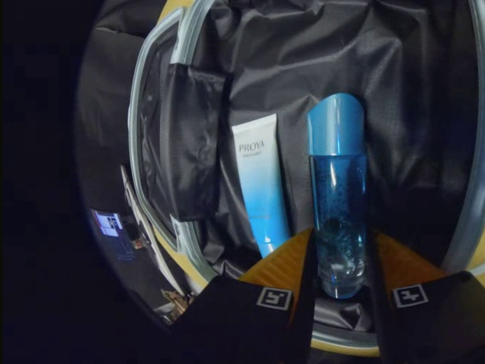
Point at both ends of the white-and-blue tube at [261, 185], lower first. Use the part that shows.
[277, 255] and [254, 114]

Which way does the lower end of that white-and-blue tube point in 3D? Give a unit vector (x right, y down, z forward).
[0.10, 0.99, -0.04]

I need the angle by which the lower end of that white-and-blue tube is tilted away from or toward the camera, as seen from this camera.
toward by 1 degree

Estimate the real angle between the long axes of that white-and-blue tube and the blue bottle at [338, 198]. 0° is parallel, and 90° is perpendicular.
11 degrees

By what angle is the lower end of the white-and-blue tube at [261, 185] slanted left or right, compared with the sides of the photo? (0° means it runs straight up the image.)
right by 9 degrees

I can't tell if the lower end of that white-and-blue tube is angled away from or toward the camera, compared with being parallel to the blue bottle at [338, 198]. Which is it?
toward

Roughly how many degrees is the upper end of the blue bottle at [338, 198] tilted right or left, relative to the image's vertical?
left by 4 degrees

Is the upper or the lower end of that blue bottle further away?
lower

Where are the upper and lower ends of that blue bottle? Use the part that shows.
[331, 94] and [346, 300]

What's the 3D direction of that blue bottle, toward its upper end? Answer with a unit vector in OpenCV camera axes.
[-0.07, -0.99, -0.15]

